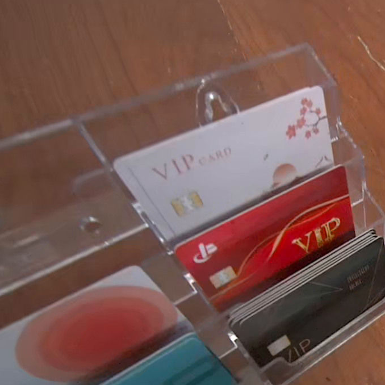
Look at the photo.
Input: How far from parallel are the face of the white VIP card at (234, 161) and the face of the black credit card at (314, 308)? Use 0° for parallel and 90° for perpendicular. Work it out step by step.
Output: Normal (right, down, forward): x=0.29, y=0.49, z=-0.82
Other normal: x=0.26, y=0.37, z=-0.89
Result: 8 deg.
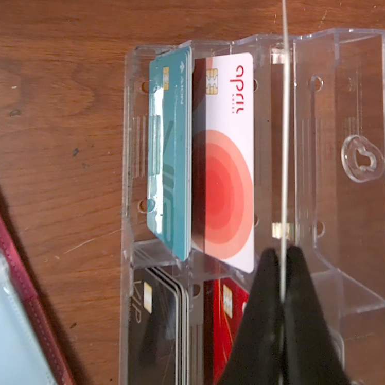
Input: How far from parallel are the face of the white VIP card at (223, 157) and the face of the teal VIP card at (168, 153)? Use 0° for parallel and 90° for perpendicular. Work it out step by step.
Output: Normal (right, down, forward): x=-0.75, y=0.18, z=-0.64
Other normal: x=-0.89, y=0.14, z=-0.43
Result: 15 deg.
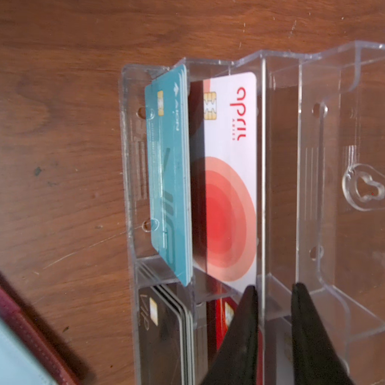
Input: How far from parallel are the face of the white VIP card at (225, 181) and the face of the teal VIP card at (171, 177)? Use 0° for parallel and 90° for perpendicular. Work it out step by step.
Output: Normal (right, down, forward): x=-0.78, y=0.18, z=-0.59
Other normal: x=-0.91, y=0.13, z=-0.39
Result: 14 deg.
